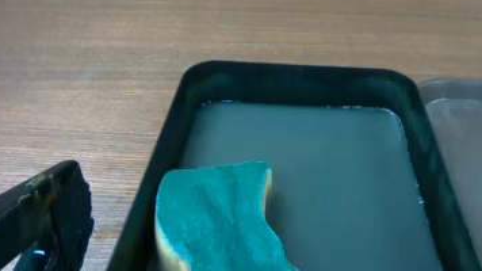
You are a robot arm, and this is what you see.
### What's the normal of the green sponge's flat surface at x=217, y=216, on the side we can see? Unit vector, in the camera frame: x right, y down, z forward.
x=0.03, y=-0.71, z=-0.70

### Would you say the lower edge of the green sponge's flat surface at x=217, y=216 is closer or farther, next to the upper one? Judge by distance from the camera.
closer

